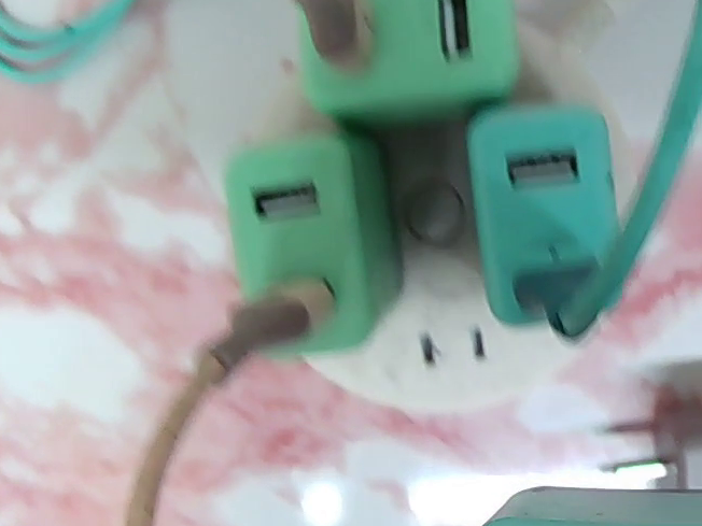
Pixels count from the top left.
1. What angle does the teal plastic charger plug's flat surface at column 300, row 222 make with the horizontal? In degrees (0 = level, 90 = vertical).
2 degrees
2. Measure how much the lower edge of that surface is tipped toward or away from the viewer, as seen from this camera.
4 degrees away
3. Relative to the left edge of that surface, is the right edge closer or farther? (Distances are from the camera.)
Closer
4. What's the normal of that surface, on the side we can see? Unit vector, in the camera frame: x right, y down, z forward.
[-0.14, 0.13, -0.98]
